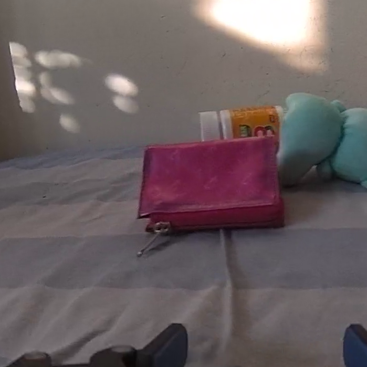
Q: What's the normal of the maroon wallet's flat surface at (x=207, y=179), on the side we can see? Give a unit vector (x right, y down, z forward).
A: x=-0.22, y=-0.50, z=-0.84
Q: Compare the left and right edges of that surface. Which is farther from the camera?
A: left
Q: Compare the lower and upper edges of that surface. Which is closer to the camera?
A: lower
